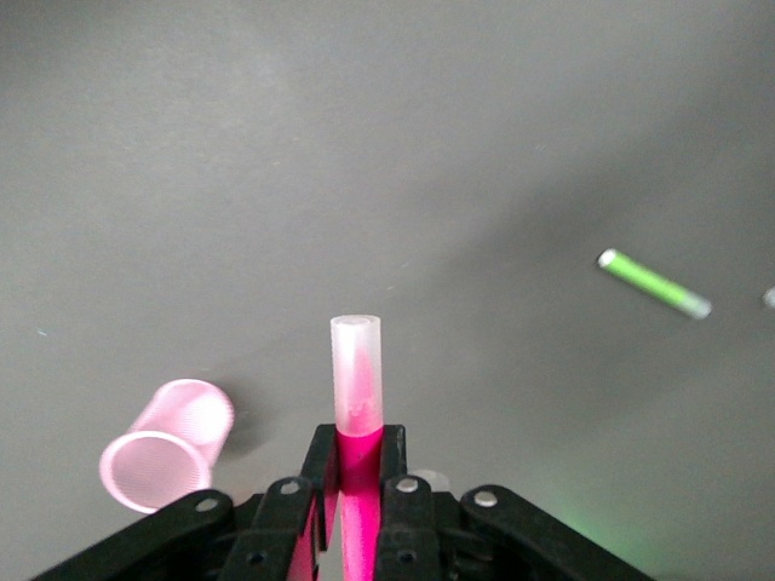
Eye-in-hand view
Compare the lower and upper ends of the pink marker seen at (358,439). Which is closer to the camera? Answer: Upper
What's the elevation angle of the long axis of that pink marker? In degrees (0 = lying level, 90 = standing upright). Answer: 10 degrees
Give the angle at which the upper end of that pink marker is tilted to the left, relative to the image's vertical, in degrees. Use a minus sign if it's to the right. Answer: 1
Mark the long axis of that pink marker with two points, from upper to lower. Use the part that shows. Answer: (355,316) and (361,580)
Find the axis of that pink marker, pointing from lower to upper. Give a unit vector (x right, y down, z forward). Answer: [-0.01, -0.99, -0.15]
